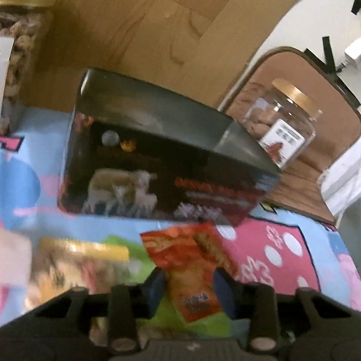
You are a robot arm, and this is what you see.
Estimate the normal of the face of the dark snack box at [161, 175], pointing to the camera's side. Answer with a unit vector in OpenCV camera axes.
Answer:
[0.31, 0.64, -0.70]
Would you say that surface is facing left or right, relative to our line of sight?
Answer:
right
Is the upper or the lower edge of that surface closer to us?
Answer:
the upper edge
